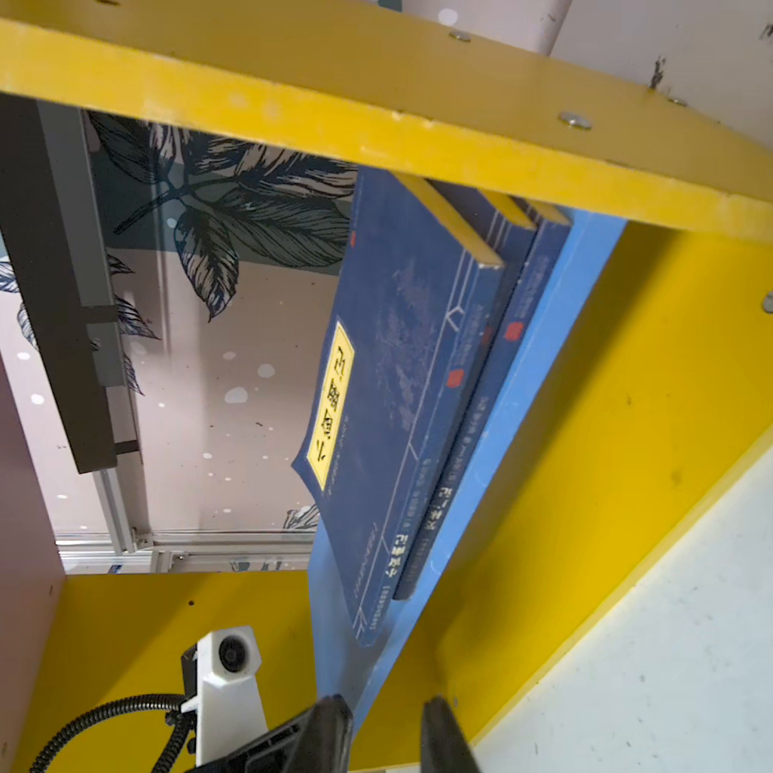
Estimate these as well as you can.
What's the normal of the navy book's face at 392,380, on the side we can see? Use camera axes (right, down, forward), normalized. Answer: [-0.91, 0.02, -0.41]
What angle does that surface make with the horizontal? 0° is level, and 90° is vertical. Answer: 10 deg
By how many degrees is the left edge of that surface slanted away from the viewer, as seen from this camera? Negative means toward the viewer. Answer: 65
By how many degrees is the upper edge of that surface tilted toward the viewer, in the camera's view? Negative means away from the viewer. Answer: 3
